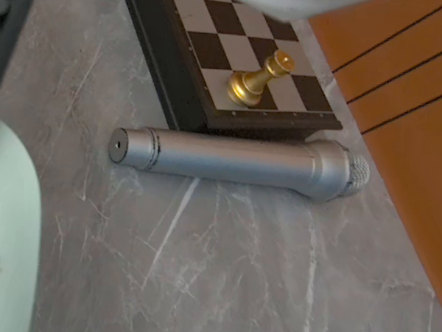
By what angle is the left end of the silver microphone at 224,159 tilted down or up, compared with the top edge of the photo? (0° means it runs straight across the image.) up by 7 deg
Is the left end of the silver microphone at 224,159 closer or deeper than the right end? closer
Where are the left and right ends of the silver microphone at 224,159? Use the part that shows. 108,144 and 369,177
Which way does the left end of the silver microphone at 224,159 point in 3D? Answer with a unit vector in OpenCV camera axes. x=-0.74, y=-0.08, z=-0.67
